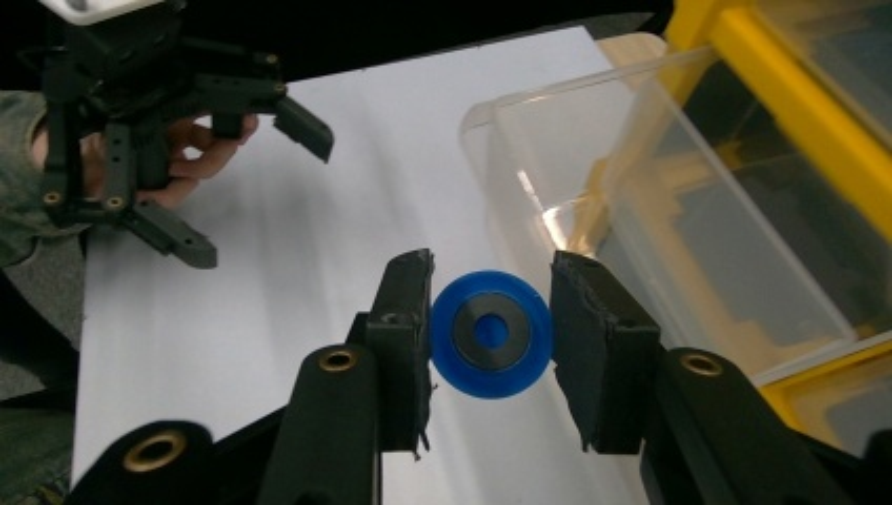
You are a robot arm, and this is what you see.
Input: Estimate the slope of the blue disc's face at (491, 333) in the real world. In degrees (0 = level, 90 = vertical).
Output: 19°
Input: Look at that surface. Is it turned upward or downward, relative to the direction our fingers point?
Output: upward
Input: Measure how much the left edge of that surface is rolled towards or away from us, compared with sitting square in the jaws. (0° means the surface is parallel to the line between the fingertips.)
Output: away from us by 5°
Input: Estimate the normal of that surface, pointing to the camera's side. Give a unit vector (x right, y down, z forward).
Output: (-0.08, -0.19, -0.98)
